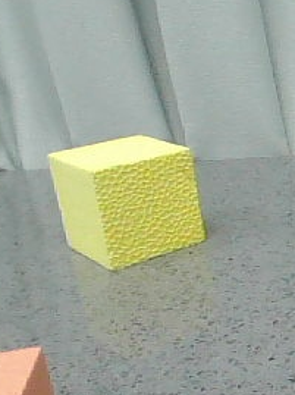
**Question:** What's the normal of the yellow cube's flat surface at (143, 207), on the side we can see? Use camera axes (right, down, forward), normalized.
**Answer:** [0.44, 0.19, -0.88]

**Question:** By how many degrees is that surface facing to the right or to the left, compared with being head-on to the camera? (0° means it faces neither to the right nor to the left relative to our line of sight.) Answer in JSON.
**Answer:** {"direction": "right", "degrees": 26}

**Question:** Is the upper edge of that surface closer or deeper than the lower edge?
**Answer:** Closer

